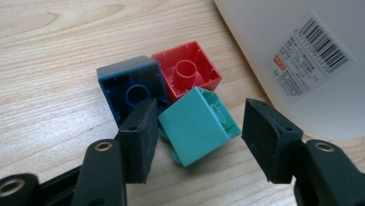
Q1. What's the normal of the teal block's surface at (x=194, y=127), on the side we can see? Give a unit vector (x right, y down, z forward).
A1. x=-0.50, y=0.00, z=-0.86

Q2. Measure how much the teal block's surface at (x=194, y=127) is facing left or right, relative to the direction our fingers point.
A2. 31° left.

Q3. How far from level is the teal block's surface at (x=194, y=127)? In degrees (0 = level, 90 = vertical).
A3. 46°.

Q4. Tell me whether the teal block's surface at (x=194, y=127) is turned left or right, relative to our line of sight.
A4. Left.

